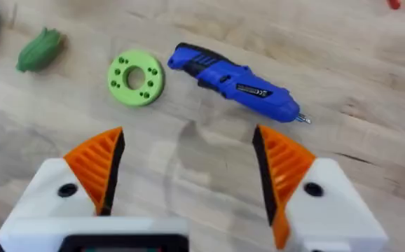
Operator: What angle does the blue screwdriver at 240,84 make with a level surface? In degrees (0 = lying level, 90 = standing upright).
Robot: 3°
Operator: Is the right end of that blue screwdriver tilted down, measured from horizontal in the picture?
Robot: Yes
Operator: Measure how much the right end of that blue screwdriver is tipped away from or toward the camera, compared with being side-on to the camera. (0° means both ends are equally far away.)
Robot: 2° toward
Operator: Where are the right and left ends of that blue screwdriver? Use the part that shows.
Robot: 310,122 and 174,48
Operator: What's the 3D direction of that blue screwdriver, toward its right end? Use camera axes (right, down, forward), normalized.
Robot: x=0.86, y=0.51, z=-0.08
